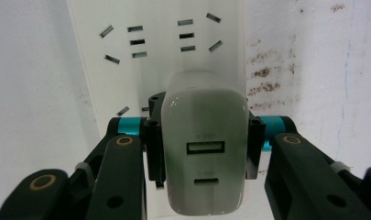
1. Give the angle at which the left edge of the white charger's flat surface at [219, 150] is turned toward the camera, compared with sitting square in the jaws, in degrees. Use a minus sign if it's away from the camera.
-1
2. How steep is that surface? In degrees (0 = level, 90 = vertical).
3 degrees
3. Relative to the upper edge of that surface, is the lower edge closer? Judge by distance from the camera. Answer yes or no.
no
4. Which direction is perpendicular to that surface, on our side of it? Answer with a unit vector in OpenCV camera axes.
(0.04, 0.28, -0.96)
